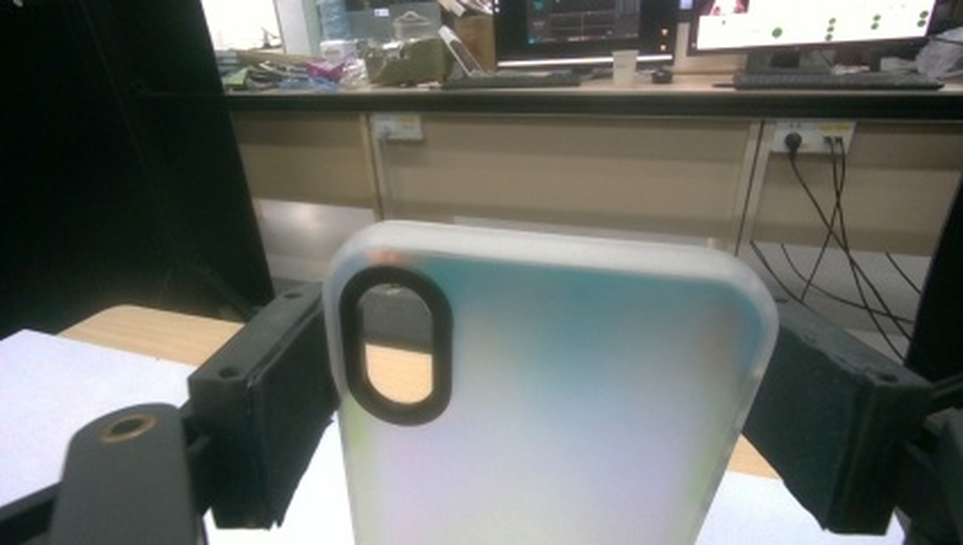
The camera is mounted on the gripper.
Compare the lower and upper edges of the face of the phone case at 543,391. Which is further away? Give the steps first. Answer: Normal (right, down, forward): x=-0.10, y=0.41, z=-0.91
Result: The lower edge
